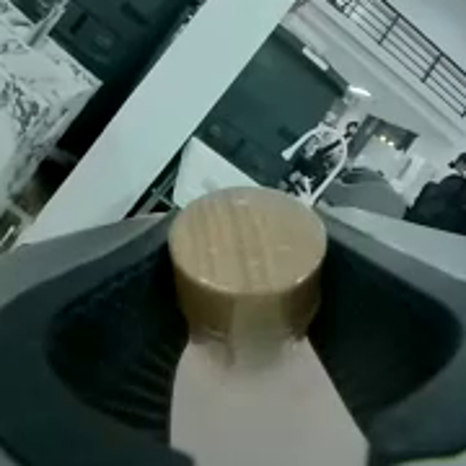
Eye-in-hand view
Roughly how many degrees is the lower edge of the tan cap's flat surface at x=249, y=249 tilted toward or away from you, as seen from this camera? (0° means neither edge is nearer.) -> toward by 27 degrees
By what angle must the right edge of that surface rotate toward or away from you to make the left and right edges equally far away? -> 0 degrees
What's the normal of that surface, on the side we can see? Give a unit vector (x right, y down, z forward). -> x=-0.03, y=-0.49, z=-0.87
